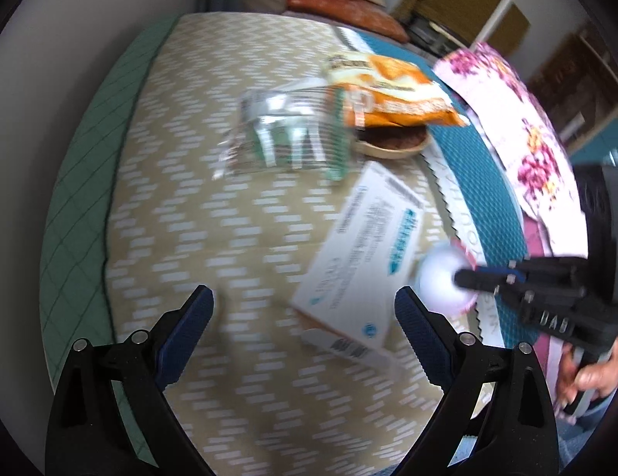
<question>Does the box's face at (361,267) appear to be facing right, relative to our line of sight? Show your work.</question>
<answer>Normal (right, down, forward): x=0.29, y=-0.31, z=-0.91
Result: Yes.</answer>
